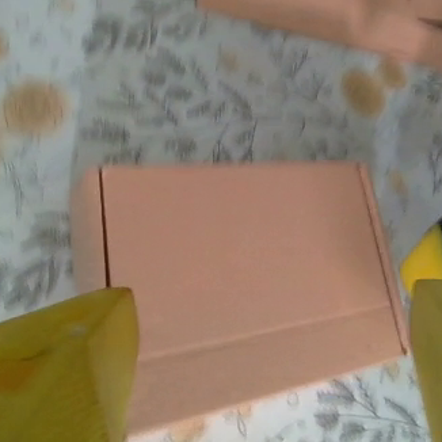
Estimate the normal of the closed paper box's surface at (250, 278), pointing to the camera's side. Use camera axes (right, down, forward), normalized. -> x=0.45, y=-0.22, z=-0.87
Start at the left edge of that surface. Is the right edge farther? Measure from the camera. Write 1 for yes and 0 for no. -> 1
